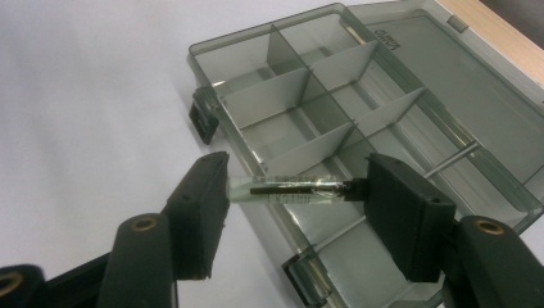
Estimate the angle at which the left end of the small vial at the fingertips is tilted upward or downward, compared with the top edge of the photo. downward by 1°
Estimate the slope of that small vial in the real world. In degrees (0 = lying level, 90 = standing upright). 9°
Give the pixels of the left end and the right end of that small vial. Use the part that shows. (227, 191) and (348, 189)
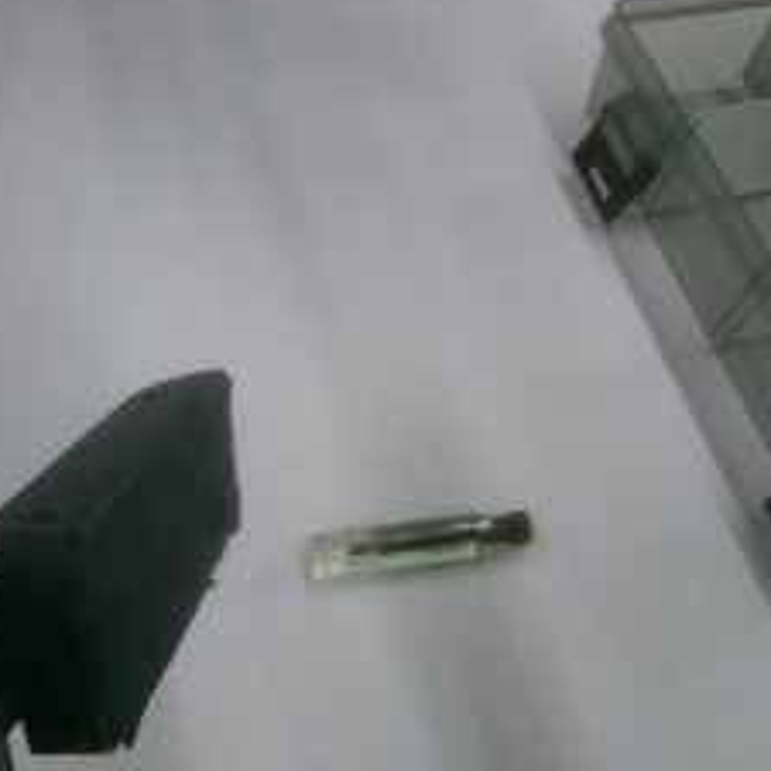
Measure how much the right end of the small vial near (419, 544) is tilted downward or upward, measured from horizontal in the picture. upward by 8°
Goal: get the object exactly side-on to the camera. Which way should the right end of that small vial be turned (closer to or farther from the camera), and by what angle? turn it closer to the camera by 1°
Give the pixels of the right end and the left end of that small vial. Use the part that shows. (531, 528) and (305, 560)
